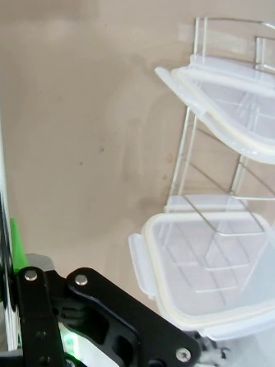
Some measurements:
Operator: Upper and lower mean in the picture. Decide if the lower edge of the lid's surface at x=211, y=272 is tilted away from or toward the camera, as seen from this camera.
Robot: Toward the camera
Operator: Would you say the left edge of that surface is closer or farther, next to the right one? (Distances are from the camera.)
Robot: Closer
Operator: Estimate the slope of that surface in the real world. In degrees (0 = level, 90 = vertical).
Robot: 78 deg
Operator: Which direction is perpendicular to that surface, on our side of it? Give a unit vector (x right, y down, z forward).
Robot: x=0.30, y=-0.78, z=-0.55
